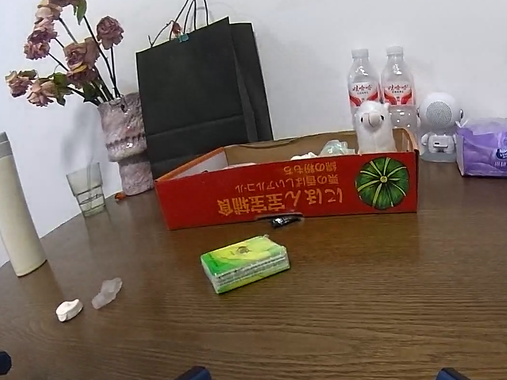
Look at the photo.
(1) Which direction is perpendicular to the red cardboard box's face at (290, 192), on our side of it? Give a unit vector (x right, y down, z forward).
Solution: [-0.31, 0.34, -0.89]
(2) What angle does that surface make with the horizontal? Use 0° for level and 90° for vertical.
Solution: 87°
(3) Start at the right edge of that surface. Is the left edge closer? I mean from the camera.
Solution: No
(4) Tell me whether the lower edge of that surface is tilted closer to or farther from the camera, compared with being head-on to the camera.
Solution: Farther
